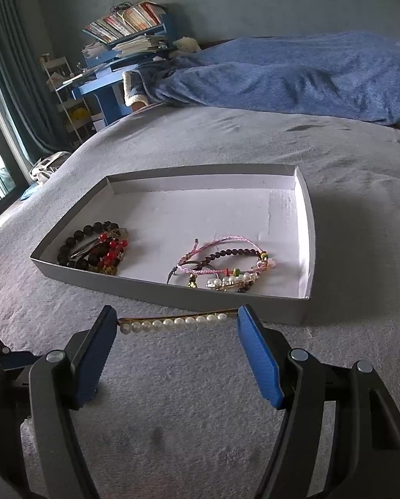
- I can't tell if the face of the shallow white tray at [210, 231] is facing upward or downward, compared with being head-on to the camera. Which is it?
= up
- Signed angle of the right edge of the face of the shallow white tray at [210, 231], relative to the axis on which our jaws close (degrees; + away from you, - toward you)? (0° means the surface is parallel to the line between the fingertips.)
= -15
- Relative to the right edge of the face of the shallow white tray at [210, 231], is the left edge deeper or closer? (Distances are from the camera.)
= deeper
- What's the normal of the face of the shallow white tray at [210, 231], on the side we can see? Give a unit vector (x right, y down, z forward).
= (-0.18, -0.70, -0.69)
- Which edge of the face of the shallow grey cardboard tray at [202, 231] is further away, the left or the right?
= left
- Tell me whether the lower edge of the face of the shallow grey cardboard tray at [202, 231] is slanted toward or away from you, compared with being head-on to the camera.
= toward
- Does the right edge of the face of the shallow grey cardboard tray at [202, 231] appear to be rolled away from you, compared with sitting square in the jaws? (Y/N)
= N
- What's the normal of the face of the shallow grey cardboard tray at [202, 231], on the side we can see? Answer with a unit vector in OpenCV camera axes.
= (-0.18, -0.70, -0.69)
